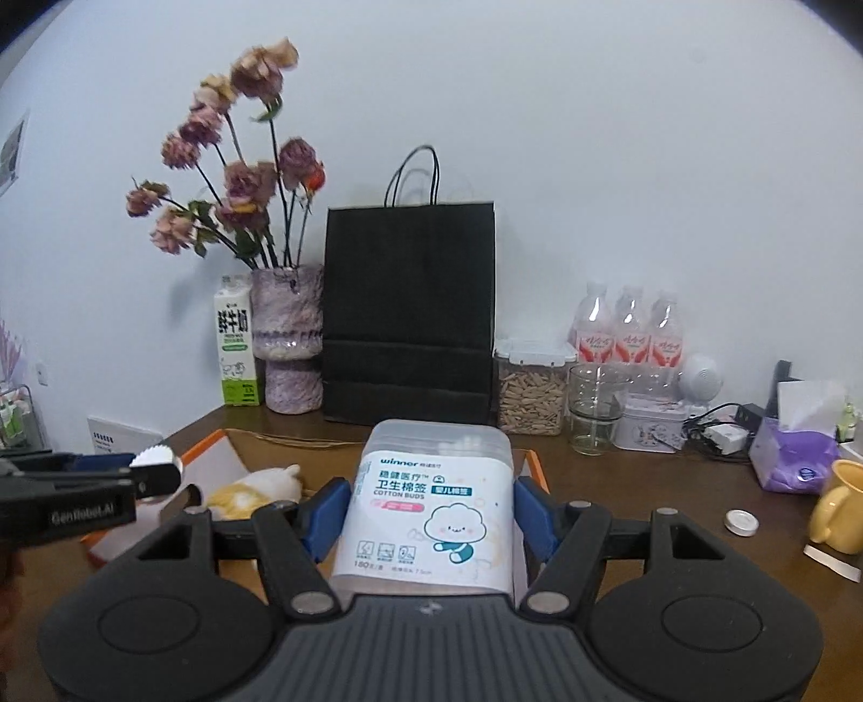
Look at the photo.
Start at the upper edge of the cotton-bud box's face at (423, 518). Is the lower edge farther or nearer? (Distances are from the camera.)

nearer

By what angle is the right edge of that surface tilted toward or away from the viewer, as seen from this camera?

4° toward

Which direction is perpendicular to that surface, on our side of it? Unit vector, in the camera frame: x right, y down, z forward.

x=-0.04, y=-0.80, z=-0.60

